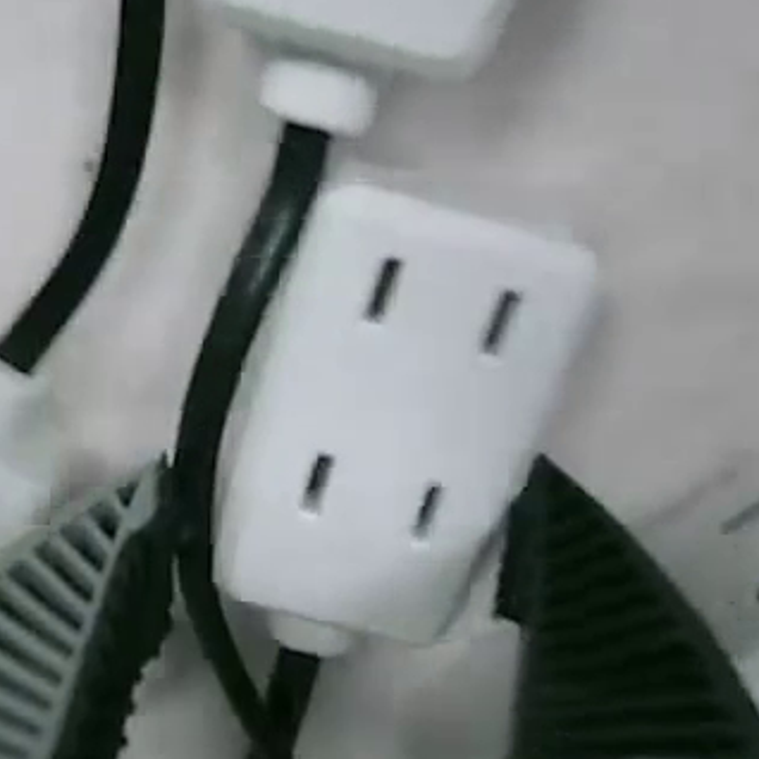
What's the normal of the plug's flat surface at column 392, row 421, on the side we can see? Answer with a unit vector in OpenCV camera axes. [0.05, 0.38, -0.93]
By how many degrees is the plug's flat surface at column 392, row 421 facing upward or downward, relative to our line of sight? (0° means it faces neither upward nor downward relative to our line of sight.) downward by 24 degrees
